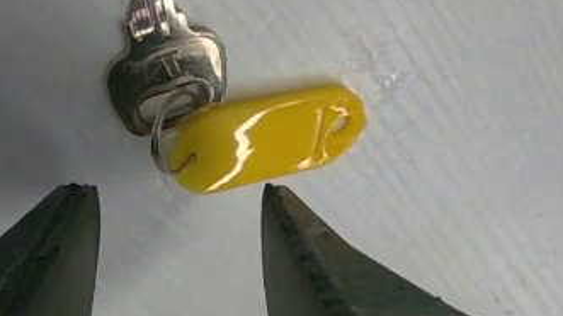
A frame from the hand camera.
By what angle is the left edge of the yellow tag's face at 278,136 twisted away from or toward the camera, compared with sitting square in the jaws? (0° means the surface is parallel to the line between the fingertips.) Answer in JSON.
{"direction": "toward", "degrees": 22}
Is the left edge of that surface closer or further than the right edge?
Closer
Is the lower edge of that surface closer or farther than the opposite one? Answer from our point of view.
Farther
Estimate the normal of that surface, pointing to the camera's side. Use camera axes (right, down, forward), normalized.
(0.47, 0.50, -0.72)
